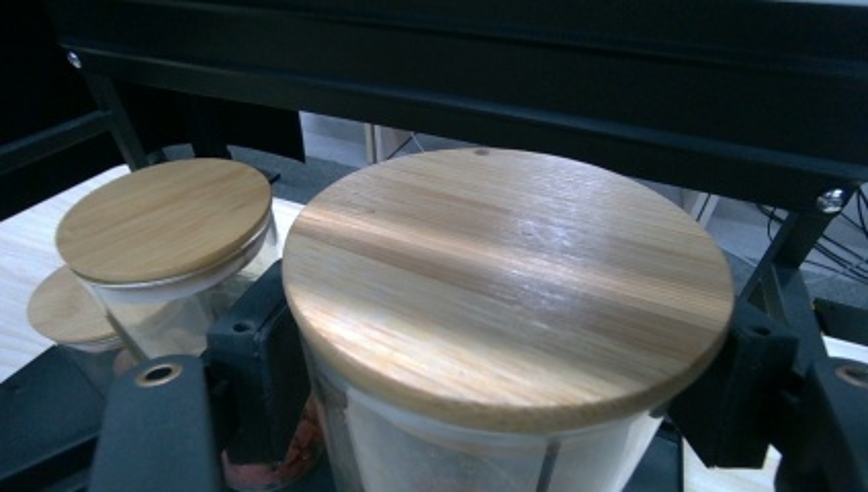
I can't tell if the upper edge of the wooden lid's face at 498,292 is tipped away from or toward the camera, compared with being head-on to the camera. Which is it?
away

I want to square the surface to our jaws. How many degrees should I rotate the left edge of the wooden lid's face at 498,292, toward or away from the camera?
0°

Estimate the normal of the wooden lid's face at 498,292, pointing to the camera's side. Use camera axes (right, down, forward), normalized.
(0.01, -0.78, -0.63)

